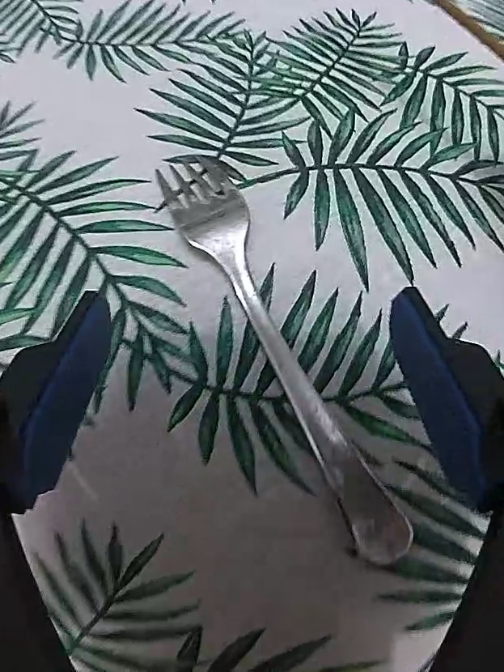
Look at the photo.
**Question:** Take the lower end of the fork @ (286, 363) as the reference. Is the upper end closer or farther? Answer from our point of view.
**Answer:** Farther.

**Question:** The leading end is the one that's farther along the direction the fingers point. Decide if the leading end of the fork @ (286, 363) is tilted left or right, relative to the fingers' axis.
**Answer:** Left.

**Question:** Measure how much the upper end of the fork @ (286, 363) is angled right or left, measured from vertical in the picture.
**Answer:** 28 degrees left.

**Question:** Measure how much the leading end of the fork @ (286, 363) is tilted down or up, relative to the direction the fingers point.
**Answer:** 36 degrees up.

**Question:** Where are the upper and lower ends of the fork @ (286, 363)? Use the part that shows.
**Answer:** (181, 158) and (397, 561)

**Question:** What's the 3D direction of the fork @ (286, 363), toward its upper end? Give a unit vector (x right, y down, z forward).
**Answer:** (-0.43, -0.86, 0.29)

